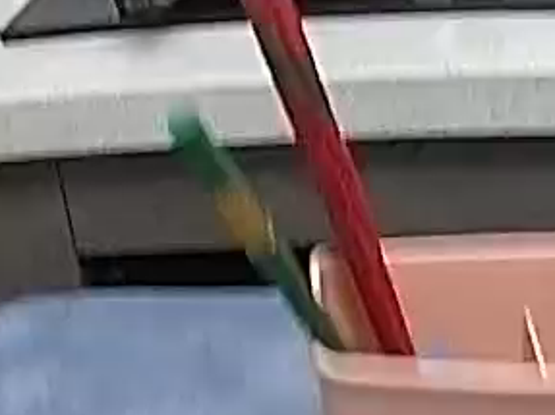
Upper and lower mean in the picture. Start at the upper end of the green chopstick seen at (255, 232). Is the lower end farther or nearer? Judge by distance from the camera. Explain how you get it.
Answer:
Ends: lower (334, 352); upper (176, 112)
Axis, upper to lower (right, down, forward): (0.43, 0.69, 0.59)
Result: Farther
